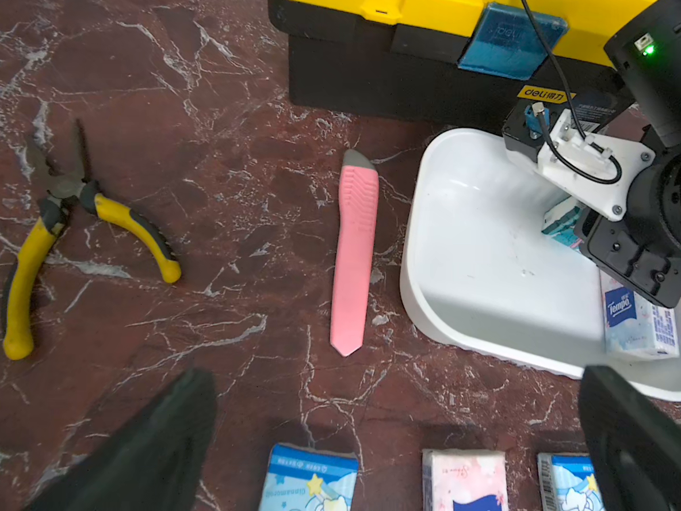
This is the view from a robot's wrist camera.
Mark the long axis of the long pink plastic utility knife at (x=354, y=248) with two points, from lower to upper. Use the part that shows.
(x=346, y=355) and (x=362, y=150)
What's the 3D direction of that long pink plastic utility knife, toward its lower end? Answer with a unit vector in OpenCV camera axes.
(-0.08, 0.96, -0.25)
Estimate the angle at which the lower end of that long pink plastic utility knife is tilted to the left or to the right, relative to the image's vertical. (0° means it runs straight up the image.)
4° left
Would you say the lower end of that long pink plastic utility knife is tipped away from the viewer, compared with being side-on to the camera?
no
